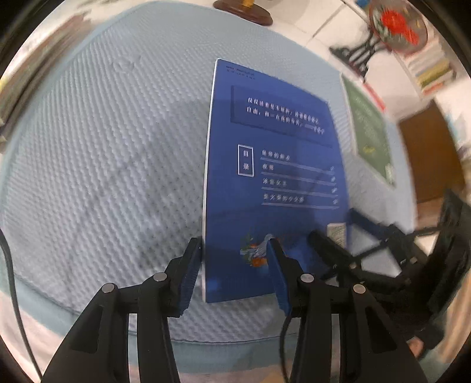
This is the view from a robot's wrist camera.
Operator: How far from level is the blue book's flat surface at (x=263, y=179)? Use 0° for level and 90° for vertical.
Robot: 5°.
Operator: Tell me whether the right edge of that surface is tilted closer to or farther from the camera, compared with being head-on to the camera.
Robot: Farther from the camera.
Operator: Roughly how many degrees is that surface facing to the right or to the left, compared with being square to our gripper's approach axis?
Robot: To the right by 16°.
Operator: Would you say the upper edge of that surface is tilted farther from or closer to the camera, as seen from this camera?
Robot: Farther from the camera.
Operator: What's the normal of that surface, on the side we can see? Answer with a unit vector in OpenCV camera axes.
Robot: x=0.28, y=-0.21, z=-0.94
